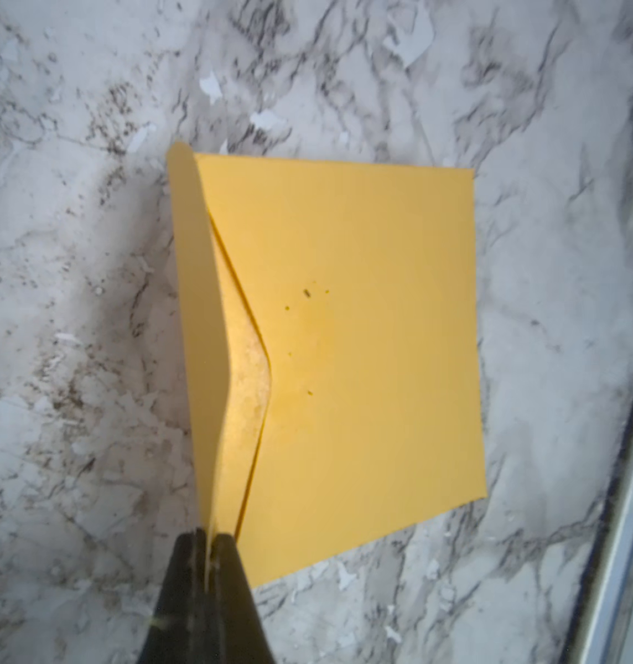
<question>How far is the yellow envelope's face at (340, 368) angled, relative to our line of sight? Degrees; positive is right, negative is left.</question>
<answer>39</answer>
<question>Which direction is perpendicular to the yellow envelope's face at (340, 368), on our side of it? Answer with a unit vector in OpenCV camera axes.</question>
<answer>x=0.58, y=0.00, z=-0.81</answer>
